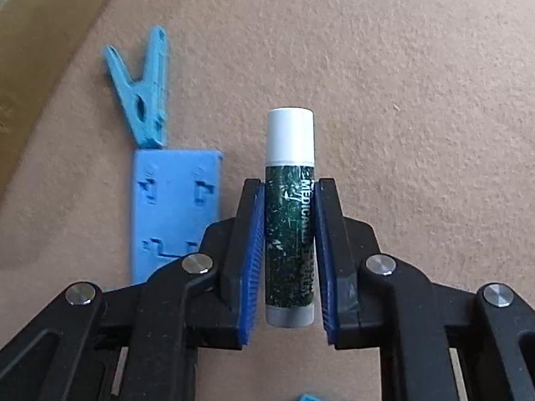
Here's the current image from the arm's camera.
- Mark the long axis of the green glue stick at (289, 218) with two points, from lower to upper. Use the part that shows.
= (289, 327) and (290, 107)
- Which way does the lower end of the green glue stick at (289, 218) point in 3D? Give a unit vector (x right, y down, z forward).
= (-0.01, 1.00, 0.03)
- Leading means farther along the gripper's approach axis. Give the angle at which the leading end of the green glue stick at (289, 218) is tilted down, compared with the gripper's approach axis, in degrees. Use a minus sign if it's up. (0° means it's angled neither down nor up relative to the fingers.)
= -61
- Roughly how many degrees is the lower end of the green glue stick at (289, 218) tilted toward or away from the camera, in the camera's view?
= 5° away
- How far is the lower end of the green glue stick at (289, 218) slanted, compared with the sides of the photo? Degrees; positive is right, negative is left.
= 0
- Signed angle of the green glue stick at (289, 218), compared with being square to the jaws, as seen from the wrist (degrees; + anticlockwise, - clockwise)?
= 0
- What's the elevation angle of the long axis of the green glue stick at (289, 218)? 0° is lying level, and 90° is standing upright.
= 6°
